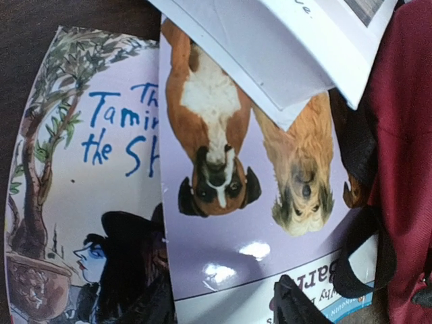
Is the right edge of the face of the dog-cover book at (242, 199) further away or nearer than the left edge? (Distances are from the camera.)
further away
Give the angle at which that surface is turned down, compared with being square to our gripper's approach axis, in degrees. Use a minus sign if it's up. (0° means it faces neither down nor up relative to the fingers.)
-28
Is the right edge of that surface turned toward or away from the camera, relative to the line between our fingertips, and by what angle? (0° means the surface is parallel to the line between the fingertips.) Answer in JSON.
{"direction": "away", "degrees": 20}
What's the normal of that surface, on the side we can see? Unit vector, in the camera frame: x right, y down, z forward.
(0.32, -0.08, -0.95)
